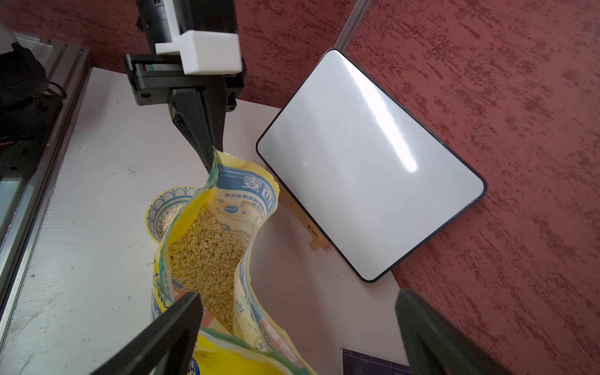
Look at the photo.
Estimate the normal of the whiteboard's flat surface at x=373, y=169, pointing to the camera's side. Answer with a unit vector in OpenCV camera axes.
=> (-0.35, 0.06, -0.94)
